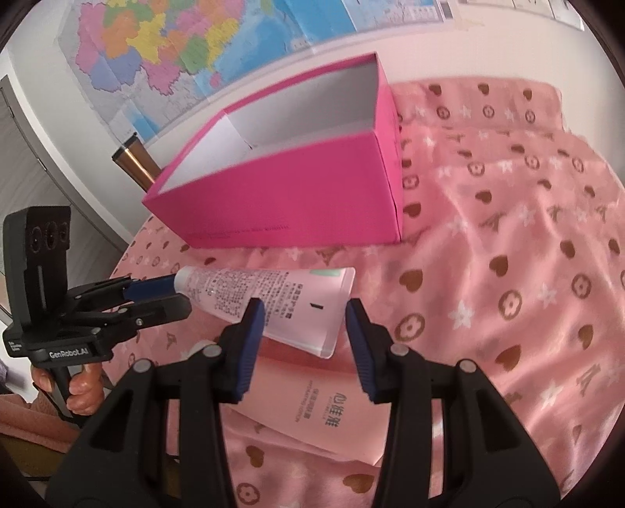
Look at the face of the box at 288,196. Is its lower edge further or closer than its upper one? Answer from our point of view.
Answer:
Further
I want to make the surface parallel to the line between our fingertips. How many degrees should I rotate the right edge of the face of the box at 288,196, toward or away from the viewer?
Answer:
Turn it 15 degrees away from the viewer
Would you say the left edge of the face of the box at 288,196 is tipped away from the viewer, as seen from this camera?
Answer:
Yes
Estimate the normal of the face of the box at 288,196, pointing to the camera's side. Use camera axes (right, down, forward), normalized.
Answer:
(-0.24, 0.84, -0.48)
